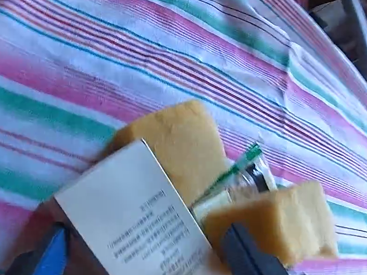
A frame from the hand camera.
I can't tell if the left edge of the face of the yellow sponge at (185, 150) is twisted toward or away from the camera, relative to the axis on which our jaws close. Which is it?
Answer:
toward the camera
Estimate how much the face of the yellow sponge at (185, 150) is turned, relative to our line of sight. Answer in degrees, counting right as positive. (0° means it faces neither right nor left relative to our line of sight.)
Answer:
33
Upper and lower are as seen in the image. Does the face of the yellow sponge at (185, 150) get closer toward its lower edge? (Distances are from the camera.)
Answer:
yep
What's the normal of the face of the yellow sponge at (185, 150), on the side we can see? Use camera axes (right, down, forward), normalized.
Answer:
[0.52, -0.34, -0.79]
